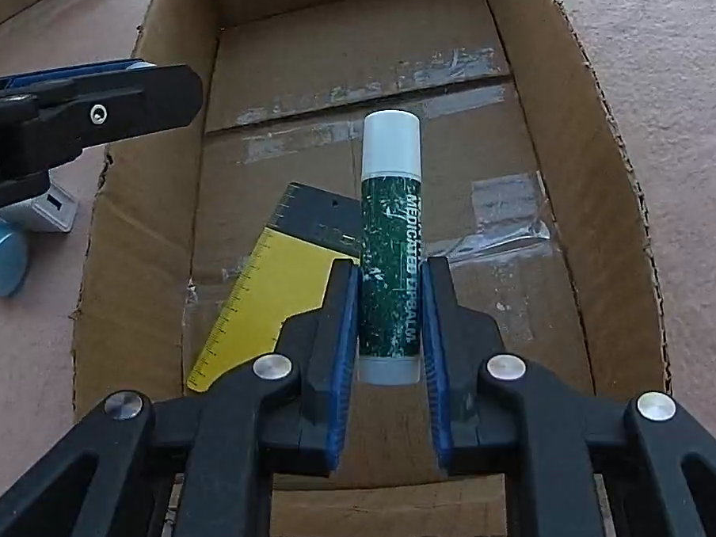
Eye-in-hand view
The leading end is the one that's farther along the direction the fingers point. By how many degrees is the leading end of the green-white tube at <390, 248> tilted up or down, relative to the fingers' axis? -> 55 degrees up.
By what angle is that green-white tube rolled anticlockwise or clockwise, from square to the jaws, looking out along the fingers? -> 1 degree clockwise.
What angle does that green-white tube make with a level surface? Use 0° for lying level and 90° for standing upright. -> 11 degrees.
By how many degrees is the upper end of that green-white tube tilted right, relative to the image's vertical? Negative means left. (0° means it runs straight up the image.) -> 1
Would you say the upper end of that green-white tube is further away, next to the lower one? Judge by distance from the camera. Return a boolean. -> True
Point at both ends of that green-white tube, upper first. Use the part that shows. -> <392, 110> and <387, 385>
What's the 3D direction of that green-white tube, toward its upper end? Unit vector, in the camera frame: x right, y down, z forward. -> x=0.03, y=-0.99, z=0.11
